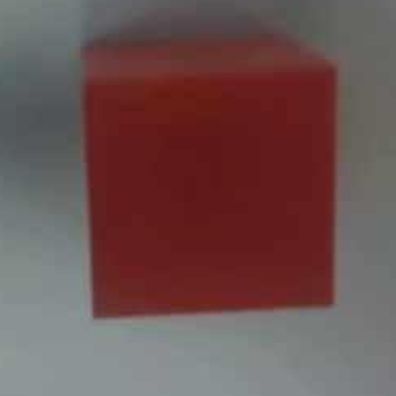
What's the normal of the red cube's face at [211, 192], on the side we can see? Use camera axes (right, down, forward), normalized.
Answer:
[0.14, 0.24, -0.96]
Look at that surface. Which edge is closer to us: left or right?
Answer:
left
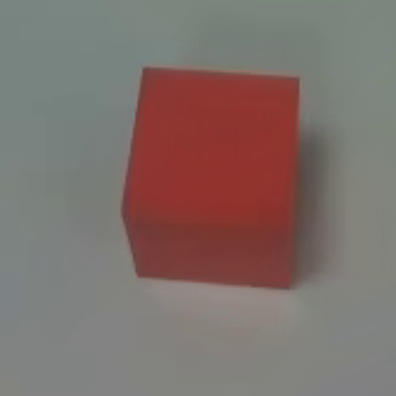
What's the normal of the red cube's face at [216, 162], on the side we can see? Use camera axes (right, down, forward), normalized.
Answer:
[-0.05, -0.38, -0.92]
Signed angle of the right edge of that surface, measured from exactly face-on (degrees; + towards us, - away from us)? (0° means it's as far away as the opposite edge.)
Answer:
3
